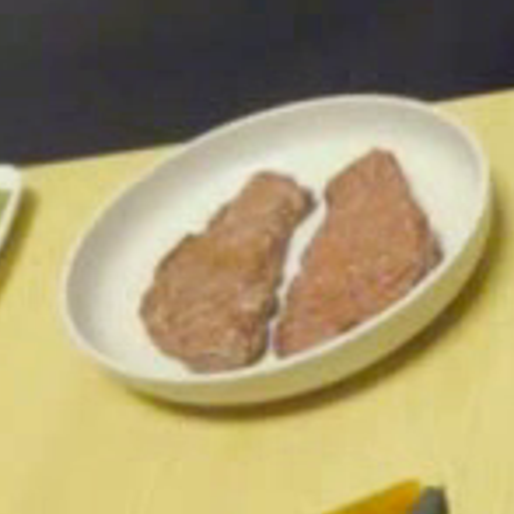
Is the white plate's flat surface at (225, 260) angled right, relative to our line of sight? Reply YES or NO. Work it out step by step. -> Normal (right, down, forward): (-0.41, -0.72, -0.56)
Result: NO
